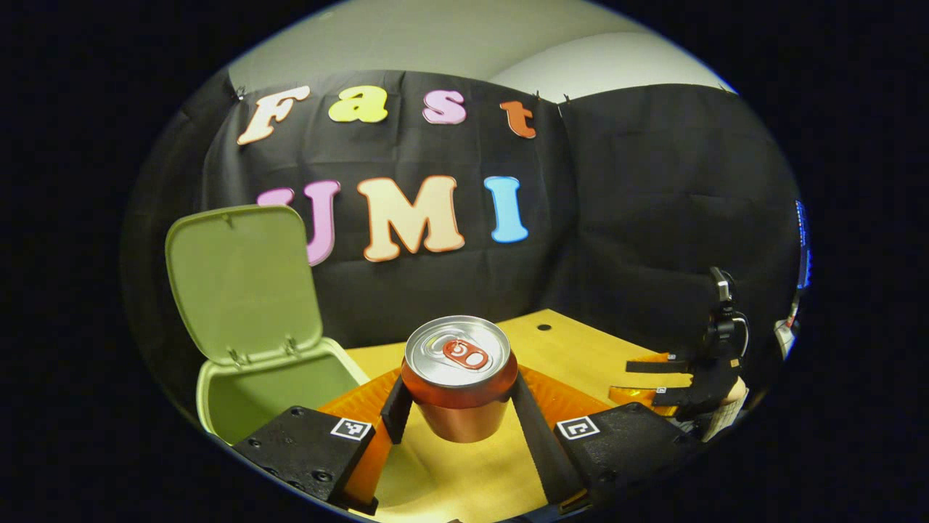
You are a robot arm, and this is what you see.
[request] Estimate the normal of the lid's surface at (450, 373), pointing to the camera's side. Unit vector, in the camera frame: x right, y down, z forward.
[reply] (-0.07, -0.77, -0.64)
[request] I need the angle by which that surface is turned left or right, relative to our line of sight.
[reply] 7° left
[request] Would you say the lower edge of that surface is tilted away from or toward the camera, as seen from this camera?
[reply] toward
